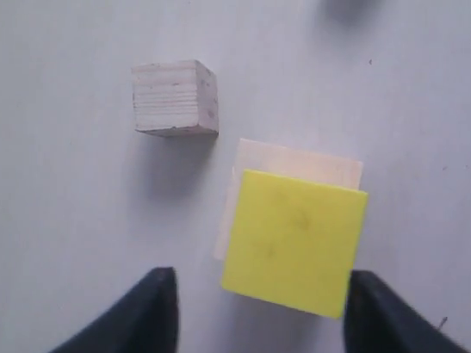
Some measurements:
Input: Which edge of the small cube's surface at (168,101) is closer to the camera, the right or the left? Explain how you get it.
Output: Normal (right, down, forward): [-0.27, -0.03, -0.96]
Result: the right edge
